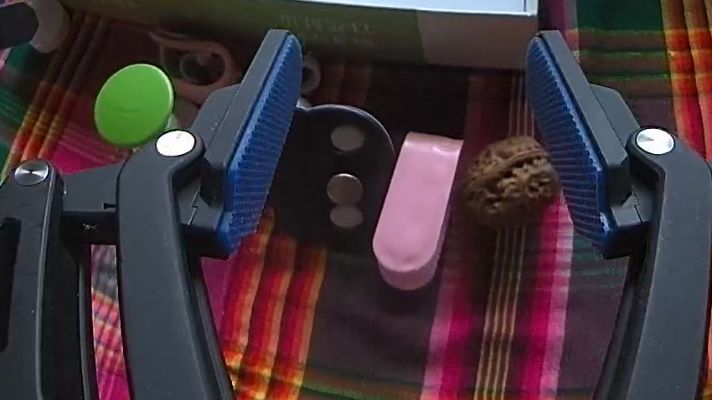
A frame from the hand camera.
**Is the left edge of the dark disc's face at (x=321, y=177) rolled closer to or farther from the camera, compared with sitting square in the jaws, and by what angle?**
4° farther from the camera

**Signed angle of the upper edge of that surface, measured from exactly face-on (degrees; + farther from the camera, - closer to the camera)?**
-20

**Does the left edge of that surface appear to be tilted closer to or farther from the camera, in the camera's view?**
farther from the camera

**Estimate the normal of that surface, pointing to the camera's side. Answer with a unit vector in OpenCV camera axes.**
[-0.17, 0.37, -0.91]

